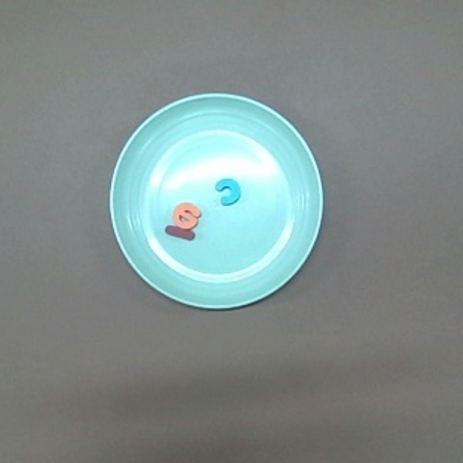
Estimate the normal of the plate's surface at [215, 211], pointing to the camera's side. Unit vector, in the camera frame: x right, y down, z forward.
x=0.02, y=-0.02, z=-1.00
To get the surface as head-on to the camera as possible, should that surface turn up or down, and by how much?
Turn it down by 3 deg.
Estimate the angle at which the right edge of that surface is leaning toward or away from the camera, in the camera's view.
0 deg.
